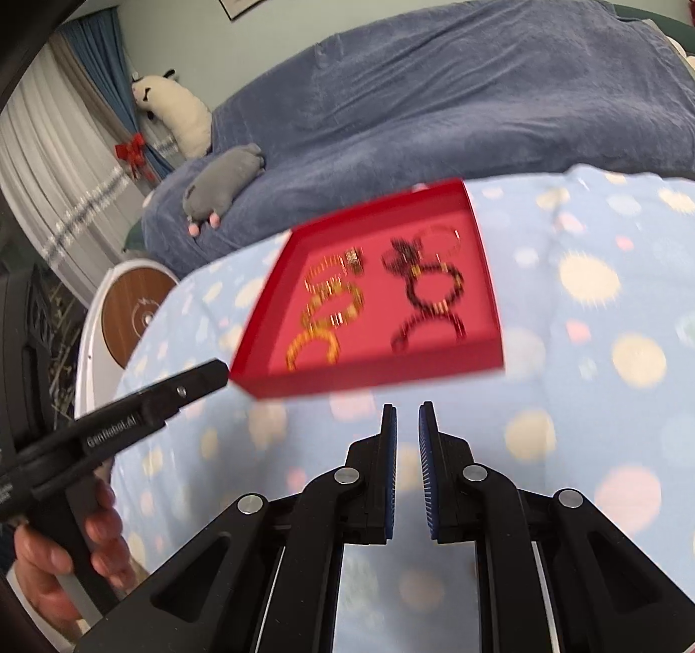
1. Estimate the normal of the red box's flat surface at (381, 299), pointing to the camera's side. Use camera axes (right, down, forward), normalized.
x=-0.44, y=-0.61, z=-0.66
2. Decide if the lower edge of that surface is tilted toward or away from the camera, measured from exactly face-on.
toward
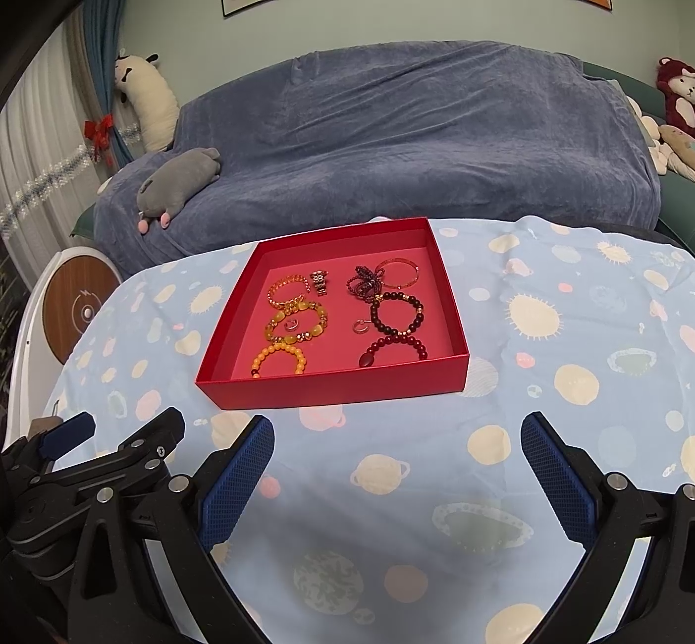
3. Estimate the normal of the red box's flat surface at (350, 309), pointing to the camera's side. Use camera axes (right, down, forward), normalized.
x=-0.21, y=-0.70, z=-0.68
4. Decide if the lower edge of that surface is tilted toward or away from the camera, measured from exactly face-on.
toward
